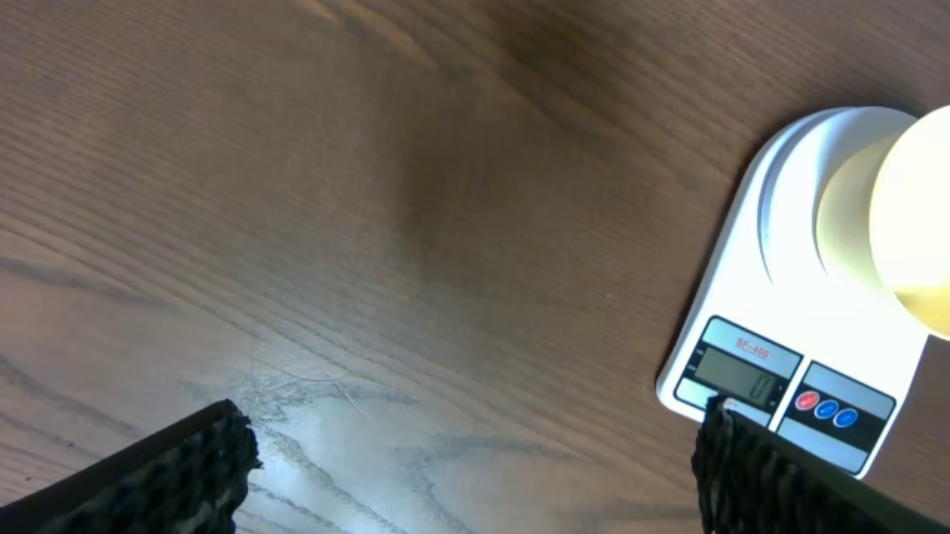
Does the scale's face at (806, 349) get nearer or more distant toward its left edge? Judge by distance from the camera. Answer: Nearer
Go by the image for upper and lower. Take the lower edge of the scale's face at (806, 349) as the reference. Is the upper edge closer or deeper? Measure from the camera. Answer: Closer
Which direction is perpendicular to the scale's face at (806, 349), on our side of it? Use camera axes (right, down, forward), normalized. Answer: [0.10, 0.09, -0.99]
